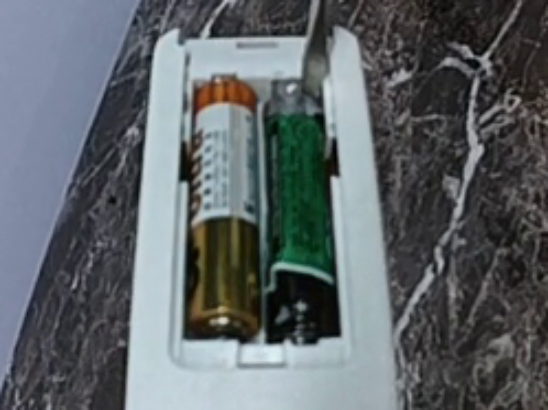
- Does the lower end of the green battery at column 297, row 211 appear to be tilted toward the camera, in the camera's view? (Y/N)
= Y
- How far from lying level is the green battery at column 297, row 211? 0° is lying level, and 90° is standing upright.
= 1 degree
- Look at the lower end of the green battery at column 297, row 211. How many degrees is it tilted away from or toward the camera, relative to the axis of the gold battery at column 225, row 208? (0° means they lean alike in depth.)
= 0 degrees
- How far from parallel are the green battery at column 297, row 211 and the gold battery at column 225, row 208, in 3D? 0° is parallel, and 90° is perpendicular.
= 2 degrees
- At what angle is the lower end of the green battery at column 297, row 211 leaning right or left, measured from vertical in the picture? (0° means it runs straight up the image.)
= Right by 2 degrees
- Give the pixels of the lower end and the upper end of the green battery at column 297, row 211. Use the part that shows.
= column 301, row 343 and column 292, row 80
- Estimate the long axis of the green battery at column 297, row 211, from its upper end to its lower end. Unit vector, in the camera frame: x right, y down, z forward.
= x=0.01, y=0.84, z=-0.54
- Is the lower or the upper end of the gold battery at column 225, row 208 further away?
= Upper
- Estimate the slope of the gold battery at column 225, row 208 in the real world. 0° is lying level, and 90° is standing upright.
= 3 degrees
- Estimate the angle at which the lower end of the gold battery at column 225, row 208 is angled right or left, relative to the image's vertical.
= 0 degrees
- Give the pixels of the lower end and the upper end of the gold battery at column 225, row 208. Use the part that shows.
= column 226, row 338 and column 225, row 78
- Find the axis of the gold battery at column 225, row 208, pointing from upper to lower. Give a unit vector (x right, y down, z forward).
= x=0.04, y=0.84, z=-0.54
